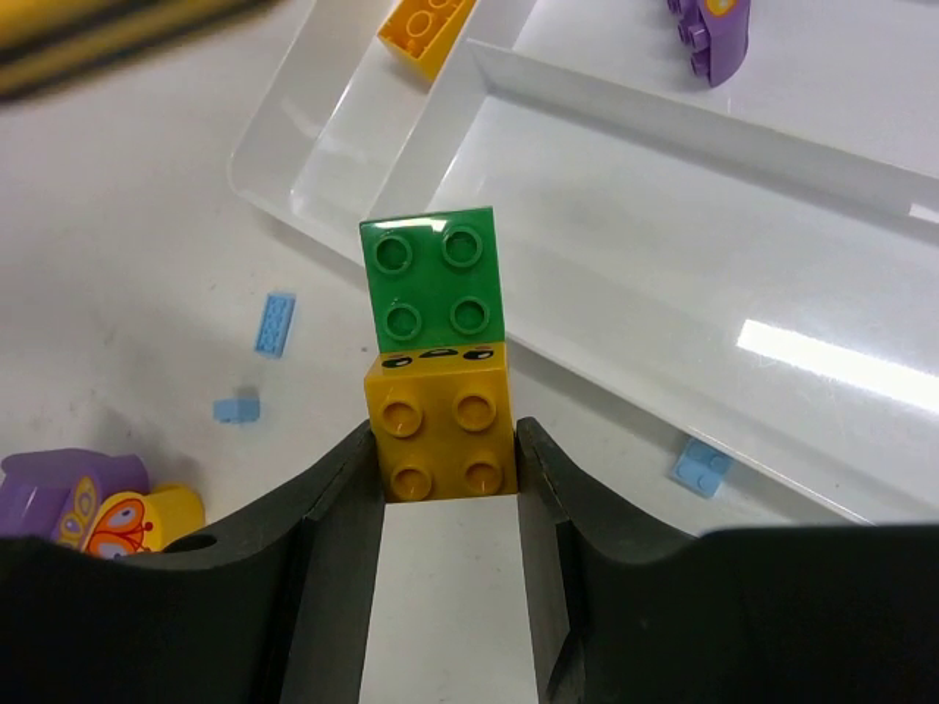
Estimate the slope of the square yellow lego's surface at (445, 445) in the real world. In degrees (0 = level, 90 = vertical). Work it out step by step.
Normal (right, down, forward): [-0.07, 0.23, -0.97]
Up: [-0.39, -0.15, -0.91]
Result: 29 degrees
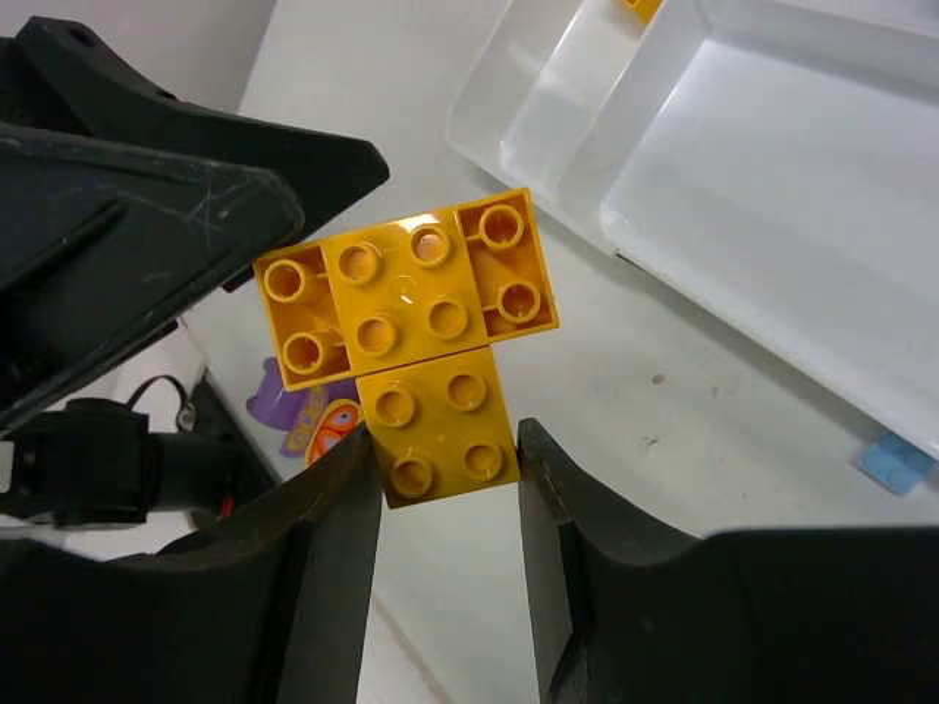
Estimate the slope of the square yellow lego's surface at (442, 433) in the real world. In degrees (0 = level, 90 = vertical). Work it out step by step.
Normal (right, down, forward): [-0.01, 0.12, -0.99]
Up: [-0.67, -0.13, -0.73]
Result: 45 degrees
